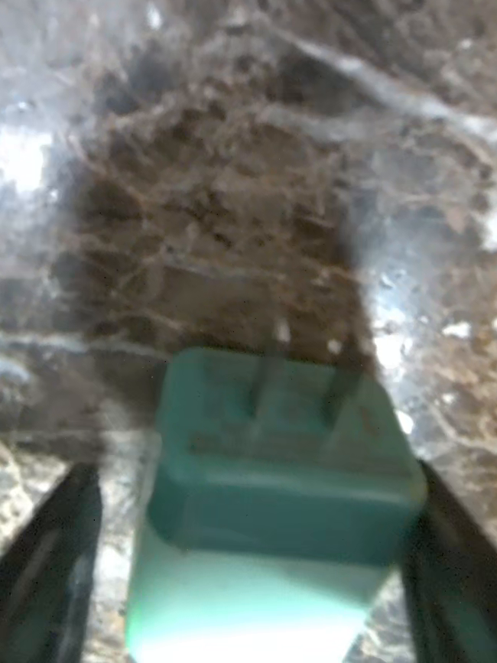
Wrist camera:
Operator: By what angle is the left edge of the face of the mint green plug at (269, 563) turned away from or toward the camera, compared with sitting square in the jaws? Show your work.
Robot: Normal (right, down, forward): [0.06, 0.60, -0.80]
Line between the fingertips: [1.00, -0.01, 0.01]
Result: Toward by 3 deg
